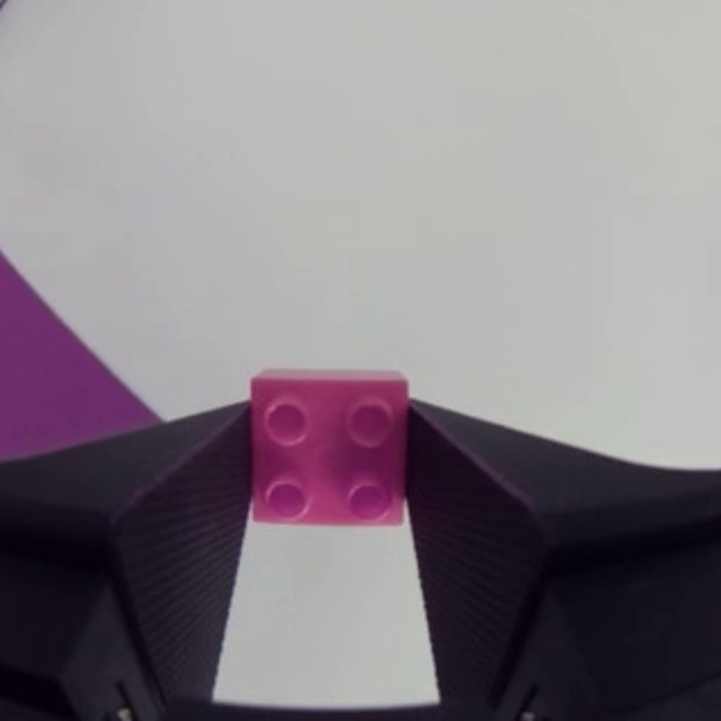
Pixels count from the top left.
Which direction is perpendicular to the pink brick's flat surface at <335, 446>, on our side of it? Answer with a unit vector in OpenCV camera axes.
(0.03, 0.14, -0.99)
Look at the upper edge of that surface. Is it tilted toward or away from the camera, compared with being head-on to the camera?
toward
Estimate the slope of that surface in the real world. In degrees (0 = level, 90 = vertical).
17 deg
